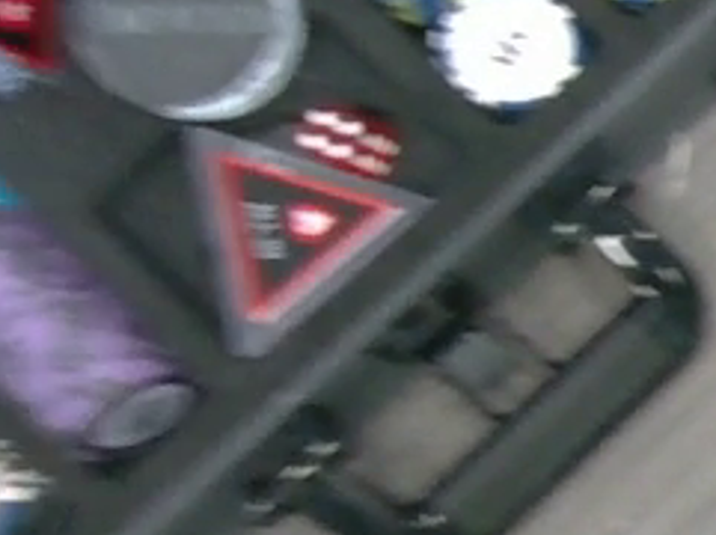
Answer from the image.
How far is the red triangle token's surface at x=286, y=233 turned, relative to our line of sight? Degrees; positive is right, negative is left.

-29

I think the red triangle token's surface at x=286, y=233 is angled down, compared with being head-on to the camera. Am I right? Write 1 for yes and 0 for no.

0

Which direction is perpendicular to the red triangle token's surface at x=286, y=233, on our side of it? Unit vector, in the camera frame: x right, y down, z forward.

x=-0.45, y=-0.22, z=-0.87

